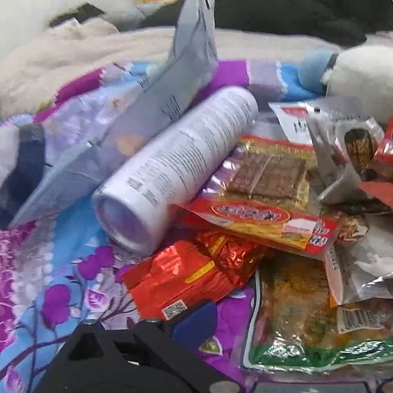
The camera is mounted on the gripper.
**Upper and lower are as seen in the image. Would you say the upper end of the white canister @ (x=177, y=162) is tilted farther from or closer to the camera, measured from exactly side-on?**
Farther

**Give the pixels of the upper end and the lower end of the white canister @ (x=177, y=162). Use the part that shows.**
(x=252, y=95) and (x=111, y=237)

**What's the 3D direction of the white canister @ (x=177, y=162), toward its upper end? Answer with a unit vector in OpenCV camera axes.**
(0.49, -0.61, 0.62)

